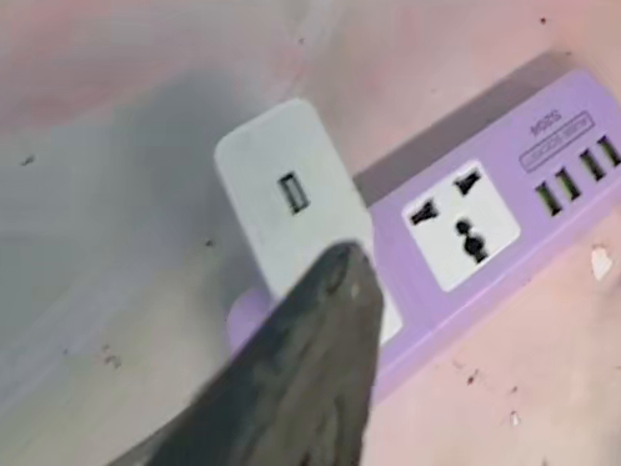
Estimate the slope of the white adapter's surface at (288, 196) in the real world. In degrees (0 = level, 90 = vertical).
3°.
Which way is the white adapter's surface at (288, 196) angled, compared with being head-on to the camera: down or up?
Up.
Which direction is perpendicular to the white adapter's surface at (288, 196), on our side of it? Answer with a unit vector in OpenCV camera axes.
[-0.12, -0.29, -0.95]
